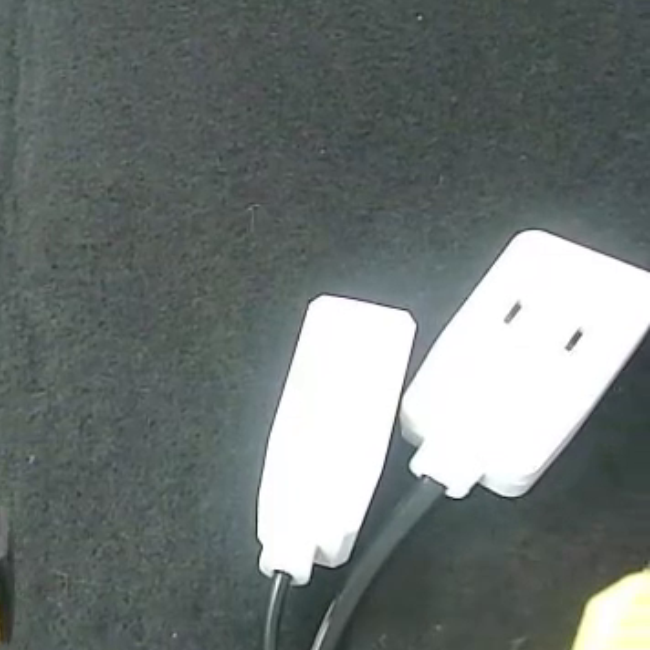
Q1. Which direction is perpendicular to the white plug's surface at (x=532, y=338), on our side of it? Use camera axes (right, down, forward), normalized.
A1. (-0.05, -0.46, -0.88)

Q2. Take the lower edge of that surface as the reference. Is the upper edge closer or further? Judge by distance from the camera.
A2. further

